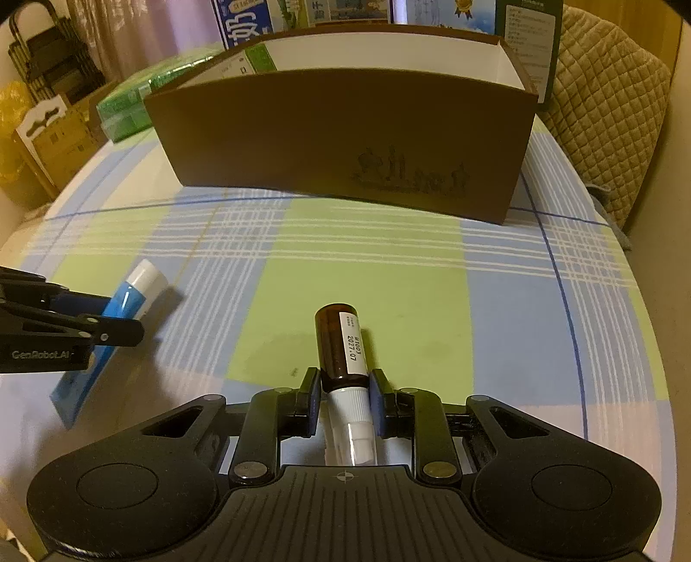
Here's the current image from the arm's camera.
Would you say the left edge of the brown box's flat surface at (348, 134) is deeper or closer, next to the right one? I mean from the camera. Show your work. Normal (right, down, forward): x=-0.31, y=0.78, z=-0.54
Result: deeper
